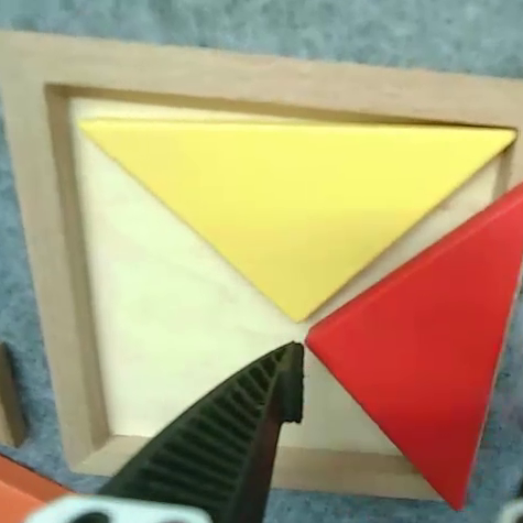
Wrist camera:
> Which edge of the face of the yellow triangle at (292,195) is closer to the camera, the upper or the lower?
the upper edge
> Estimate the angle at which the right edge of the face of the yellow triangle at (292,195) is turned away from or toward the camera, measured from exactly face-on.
toward the camera by 7°
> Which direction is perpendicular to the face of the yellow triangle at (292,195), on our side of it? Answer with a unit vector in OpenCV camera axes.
[-0.17, 0.39, -0.90]
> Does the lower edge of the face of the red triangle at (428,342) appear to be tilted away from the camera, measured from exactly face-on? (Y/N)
Y
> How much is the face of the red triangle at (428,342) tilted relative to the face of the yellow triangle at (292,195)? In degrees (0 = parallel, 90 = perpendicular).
1°
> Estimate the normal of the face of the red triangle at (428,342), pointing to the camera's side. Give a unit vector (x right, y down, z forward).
[-0.17, 0.38, -0.91]
